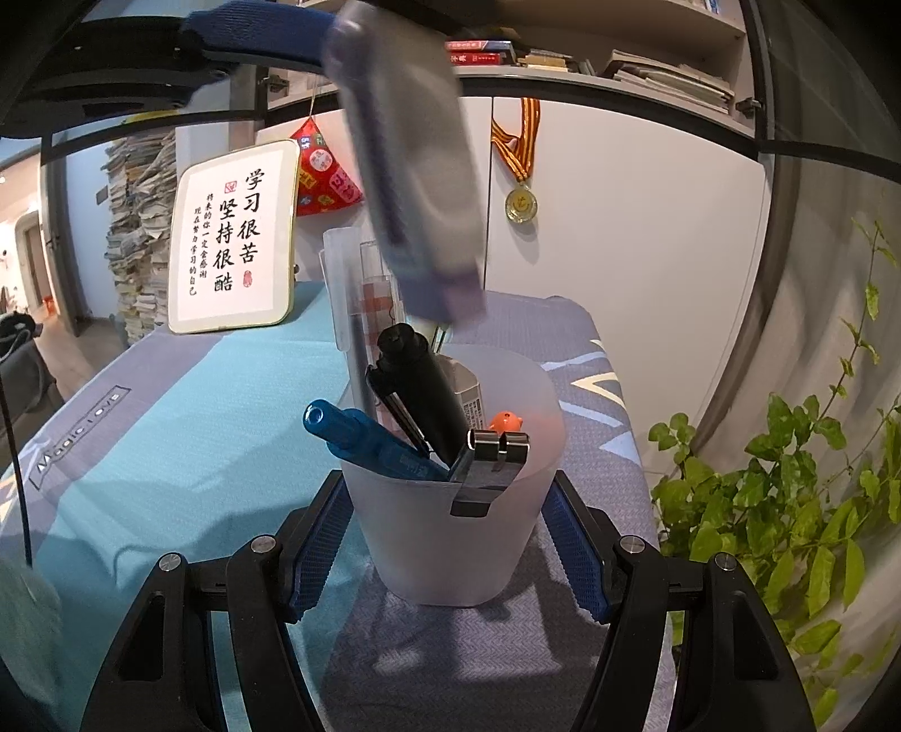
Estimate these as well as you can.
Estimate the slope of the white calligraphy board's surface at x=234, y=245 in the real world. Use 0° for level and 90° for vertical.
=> 65°
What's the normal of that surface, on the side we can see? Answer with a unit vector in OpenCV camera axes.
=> x=0.09, y=0.11, z=-0.99
